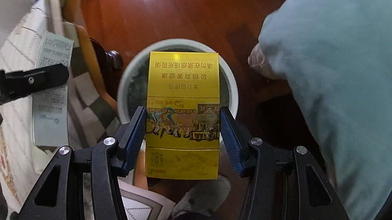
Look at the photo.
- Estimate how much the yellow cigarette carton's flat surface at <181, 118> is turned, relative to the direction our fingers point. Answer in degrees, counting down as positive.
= -31
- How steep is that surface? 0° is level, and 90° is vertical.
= 8°
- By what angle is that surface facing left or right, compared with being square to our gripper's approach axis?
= Left by 2°
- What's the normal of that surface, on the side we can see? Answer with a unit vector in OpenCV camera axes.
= [0.06, -0.02, -1.00]
